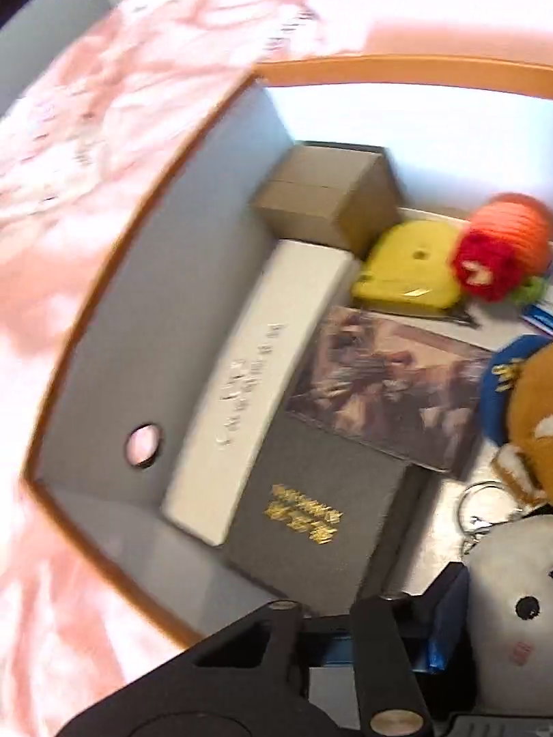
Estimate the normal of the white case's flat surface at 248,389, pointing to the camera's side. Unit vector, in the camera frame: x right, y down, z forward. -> x=-0.50, y=-0.37, z=-0.78
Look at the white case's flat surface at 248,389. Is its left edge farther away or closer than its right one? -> Farther away
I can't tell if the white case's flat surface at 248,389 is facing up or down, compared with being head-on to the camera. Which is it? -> Up
